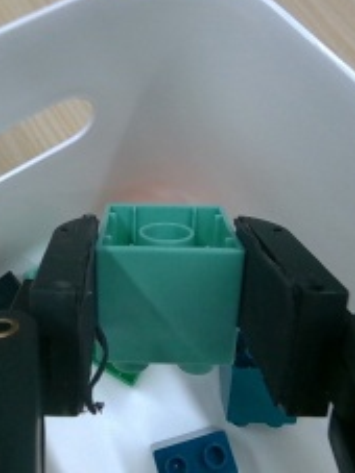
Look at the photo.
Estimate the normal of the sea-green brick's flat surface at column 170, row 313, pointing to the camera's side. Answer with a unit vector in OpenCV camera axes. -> [0.00, 0.33, -0.95]
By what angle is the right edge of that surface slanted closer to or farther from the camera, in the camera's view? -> 1° closer
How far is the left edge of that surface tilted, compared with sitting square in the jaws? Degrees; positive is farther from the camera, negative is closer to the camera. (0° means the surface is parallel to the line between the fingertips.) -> 6
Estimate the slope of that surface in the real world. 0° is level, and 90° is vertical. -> 41°
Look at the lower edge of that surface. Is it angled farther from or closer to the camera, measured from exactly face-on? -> farther
